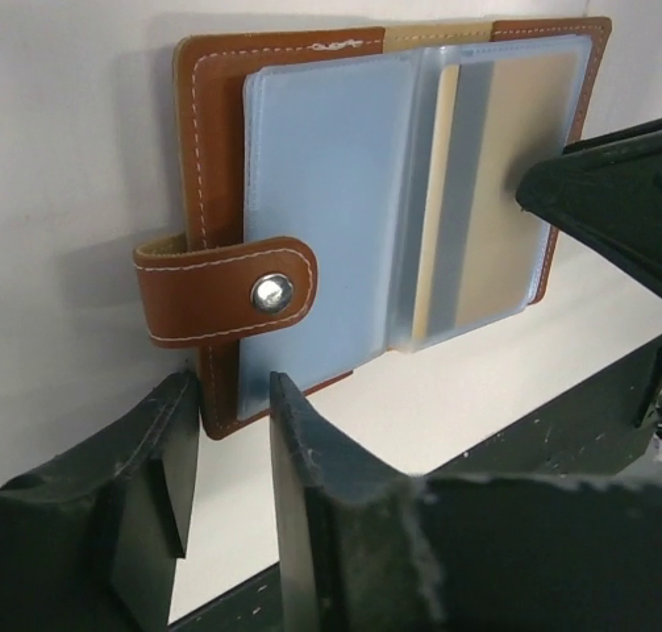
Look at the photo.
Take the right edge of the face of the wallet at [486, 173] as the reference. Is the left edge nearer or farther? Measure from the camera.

Nearer

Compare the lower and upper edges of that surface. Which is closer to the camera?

Upper

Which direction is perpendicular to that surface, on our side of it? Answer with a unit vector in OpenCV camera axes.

x=0.60, y=0.41, z=-0.69

